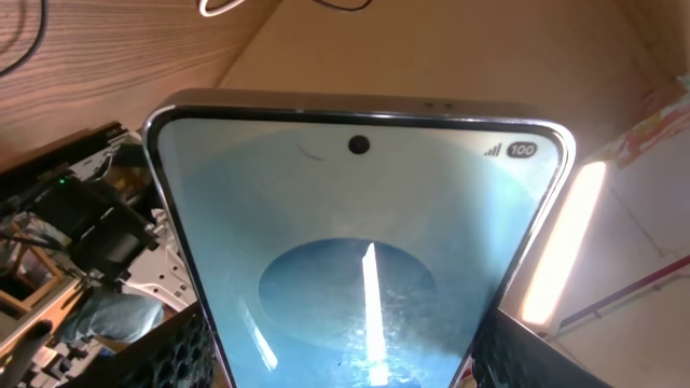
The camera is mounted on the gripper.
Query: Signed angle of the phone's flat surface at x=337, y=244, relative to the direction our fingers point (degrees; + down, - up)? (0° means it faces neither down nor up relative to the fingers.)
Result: 6
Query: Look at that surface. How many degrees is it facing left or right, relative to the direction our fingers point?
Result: Left by 1 degree.
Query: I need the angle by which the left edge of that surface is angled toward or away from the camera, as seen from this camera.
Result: Away from the camera by 3 degrees.
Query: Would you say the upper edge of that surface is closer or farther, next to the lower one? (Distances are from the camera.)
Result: Closer.
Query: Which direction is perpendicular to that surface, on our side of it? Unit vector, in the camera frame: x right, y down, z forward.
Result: (-0.03, 0.54, -0.84)
